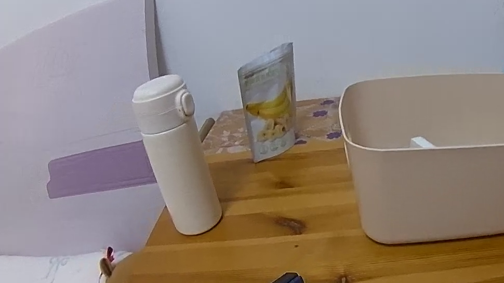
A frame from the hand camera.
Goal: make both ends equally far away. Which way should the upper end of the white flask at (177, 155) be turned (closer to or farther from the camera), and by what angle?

Turn it farther from the camera by 26 deg.

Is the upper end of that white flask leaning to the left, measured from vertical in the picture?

Yes.

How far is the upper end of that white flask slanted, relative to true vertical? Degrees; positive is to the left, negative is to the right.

-1

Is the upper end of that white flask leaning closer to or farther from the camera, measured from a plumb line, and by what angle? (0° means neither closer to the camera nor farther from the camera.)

Closer by 2 deg.

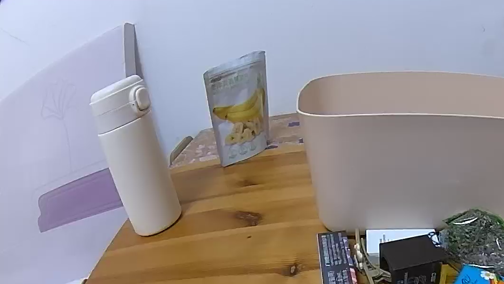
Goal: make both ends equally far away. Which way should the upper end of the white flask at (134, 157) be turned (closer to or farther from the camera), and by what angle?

Turn it farther from the camera by 17 deg.

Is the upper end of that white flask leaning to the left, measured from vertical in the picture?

Yes.

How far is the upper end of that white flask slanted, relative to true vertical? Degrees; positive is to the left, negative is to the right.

-1

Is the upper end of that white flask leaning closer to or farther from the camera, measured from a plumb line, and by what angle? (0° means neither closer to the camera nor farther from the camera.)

Closer by 3 deg.

